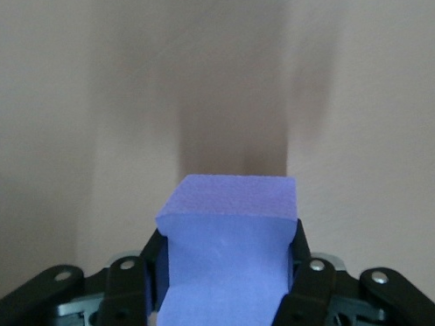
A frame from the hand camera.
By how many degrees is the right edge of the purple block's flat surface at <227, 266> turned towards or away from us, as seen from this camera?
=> 7 degrees towards us.
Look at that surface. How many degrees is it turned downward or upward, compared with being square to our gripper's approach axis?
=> 1 degree upward.
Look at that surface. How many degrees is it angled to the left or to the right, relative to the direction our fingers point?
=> 2 degrees to the left.
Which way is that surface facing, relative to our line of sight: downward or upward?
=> Downward.
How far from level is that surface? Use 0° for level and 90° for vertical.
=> 5 degrees.
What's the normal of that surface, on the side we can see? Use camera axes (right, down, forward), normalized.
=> (-0.14, 0.19, -0.97)
